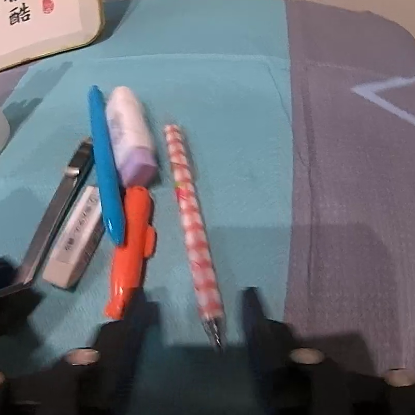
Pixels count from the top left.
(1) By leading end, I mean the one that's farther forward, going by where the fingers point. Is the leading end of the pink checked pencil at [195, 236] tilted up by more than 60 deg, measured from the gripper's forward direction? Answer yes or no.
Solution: No
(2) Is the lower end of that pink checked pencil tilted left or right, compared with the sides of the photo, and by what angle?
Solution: Right by 12 deg
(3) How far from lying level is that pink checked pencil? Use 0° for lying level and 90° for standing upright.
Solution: 1 deg
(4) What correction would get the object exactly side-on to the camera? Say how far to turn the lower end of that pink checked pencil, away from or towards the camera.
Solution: Turn it away from the camera by 33 deg
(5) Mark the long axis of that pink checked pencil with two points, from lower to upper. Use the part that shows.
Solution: [219, 348] and [172, 123]
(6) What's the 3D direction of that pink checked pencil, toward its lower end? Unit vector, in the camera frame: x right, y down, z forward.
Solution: [0.20, 0.81, -0.55]
